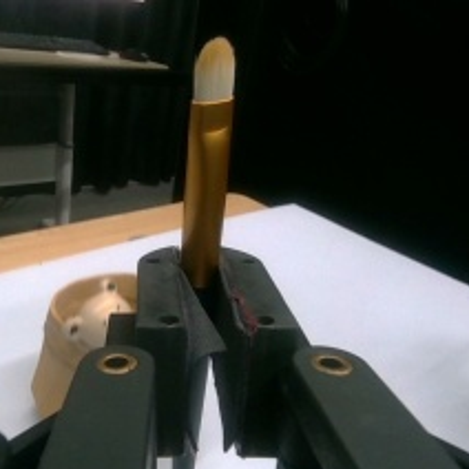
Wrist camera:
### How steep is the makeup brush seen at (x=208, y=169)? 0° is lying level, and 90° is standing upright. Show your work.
Ends: upper (x=218, y=38); lower (x=198, y=288)
Axis, lower to upper (right, down, forward): [0.10, -0.95, -0.28]
Up: [0.21, -0.89, -0.40]
Result: 80°

